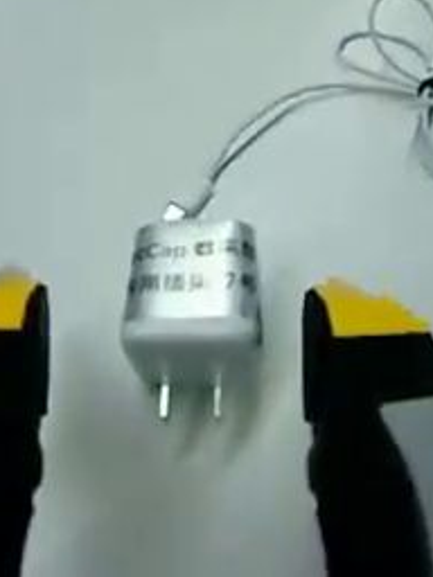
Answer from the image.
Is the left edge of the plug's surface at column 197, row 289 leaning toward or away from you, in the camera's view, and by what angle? away by 2 degrees
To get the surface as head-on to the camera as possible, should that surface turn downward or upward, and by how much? turn it down by 34 degrees
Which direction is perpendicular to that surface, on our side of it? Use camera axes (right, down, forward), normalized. x=0.00, y=-0.55, z=-0.83
